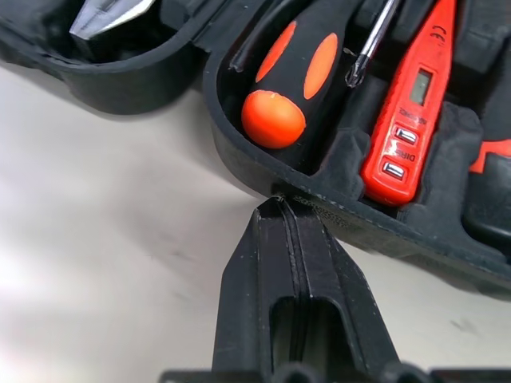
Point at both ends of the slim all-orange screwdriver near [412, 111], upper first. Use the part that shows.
[447, 0] and [384, 203]
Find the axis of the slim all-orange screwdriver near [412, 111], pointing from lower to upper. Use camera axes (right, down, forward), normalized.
(0.40, -0.86, 0.32)
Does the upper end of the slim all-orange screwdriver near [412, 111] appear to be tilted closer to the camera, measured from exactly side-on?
no
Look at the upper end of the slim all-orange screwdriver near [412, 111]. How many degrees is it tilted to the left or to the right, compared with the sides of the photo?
17 degrees right
